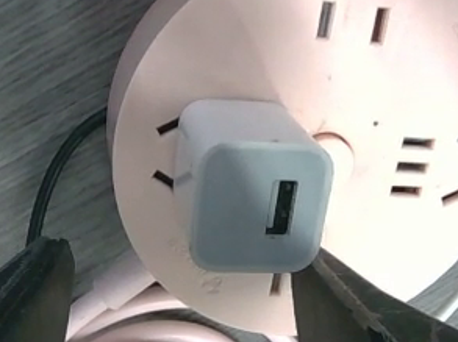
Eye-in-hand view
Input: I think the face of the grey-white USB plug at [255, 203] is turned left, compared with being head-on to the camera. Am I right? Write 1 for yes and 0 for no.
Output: 0
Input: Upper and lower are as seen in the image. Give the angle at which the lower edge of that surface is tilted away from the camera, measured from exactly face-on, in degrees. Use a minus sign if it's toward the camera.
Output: 22
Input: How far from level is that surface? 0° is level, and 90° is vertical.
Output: 3 deg
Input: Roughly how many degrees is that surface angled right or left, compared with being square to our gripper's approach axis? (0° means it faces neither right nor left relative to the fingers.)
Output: right by 7 deg
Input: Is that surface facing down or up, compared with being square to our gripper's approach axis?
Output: up
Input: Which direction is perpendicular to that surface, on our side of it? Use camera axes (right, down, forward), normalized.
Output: [0.17, 0.32, -0.93]
